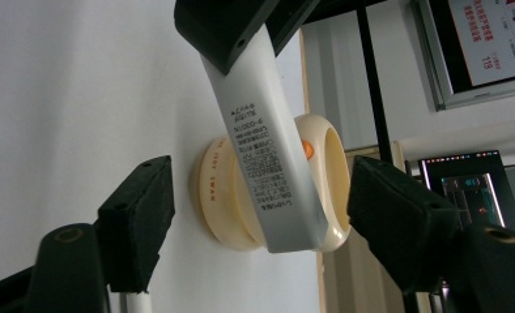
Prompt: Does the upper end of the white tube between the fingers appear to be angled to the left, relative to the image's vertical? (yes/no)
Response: Yes

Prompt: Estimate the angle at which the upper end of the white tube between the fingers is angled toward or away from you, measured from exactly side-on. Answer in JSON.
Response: {"direction": "toward", "degrees": 6}

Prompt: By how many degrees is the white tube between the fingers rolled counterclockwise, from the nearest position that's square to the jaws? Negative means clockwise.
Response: 20

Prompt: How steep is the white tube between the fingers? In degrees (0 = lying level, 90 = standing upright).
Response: 4°

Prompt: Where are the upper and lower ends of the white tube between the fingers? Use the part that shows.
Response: x=232, y=38 and x=304, y=251

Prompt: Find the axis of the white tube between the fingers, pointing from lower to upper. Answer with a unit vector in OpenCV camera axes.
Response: [-0.32, -0.94, -0.12]

